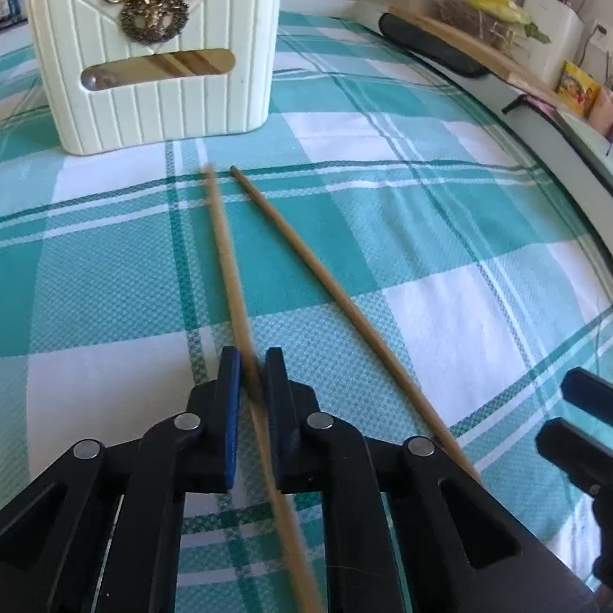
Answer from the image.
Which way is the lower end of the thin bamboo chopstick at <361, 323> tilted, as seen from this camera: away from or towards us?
Towards
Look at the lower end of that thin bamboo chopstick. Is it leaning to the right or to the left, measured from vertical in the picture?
Right
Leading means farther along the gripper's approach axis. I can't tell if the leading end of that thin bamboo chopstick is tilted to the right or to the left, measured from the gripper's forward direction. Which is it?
Left
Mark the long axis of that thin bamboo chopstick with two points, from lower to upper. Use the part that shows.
<476, 485> and <230, 167>
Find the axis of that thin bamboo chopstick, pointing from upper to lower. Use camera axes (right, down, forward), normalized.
(0.58, 0.77, -0.28)
